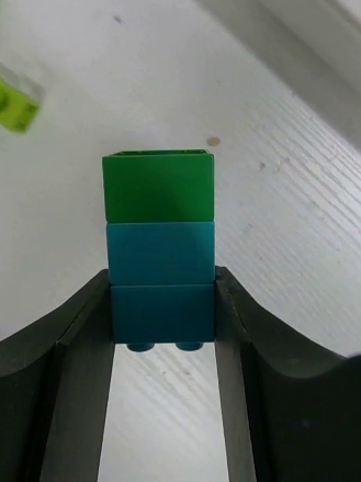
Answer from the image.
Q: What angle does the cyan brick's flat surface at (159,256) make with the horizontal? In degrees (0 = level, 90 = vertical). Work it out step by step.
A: Normal (right, down, forward): [-0.01, 0.25, -0.97]
Up: [-0.09, 0.14, -0.99]
Result: 8°
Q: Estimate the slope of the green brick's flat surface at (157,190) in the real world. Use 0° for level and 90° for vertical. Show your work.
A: Normal (right, down, forward): [-0.01, 0.22, -0.98]
Up: [-0.09, 0.14, -0.99]
Result: 7°
